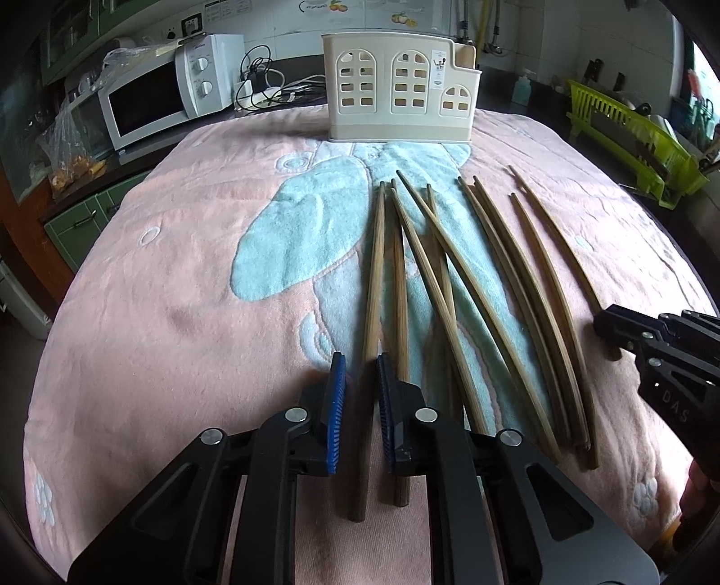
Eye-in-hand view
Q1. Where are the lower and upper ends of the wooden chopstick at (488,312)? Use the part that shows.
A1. (554,463) and (397,170)

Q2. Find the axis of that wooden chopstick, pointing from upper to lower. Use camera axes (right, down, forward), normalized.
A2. [0.25, 0.78, -0.57]

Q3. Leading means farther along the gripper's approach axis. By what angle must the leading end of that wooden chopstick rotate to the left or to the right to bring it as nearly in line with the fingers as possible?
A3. Turn it to the right by 18°

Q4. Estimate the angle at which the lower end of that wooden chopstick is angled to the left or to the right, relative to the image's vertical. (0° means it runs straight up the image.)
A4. To the right by 28°

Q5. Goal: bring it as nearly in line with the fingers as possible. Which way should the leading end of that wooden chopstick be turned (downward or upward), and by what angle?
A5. Turn it downward by 38°

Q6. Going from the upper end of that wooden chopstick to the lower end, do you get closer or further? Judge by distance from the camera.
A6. Closer

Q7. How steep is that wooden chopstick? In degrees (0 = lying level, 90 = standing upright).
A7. 2°

